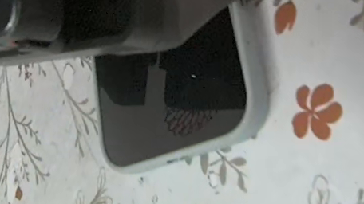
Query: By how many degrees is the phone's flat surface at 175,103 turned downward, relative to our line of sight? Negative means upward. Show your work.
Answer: Normal (right, down, forward): (-0.62, -0.06, -0.78)
Result: -4
